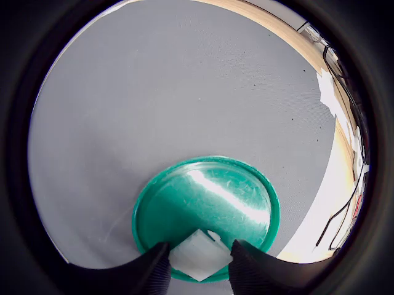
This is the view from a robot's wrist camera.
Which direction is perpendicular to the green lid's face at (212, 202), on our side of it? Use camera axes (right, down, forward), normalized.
(0.09, -0.10, -0.99)
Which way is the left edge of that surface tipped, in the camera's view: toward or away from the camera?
toward
